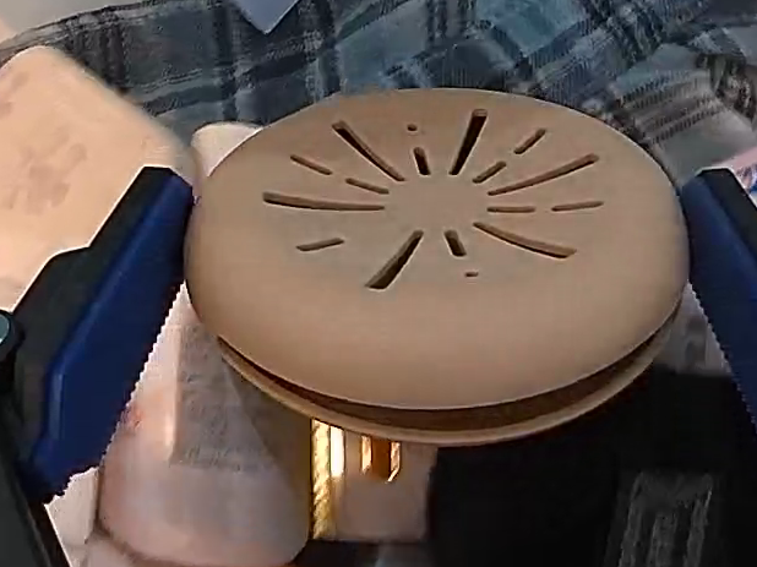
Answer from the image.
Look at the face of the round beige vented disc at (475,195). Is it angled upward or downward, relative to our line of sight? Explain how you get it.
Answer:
Normal (right, down, forward): (-0.06, -0.68, -0.73)
Result: up
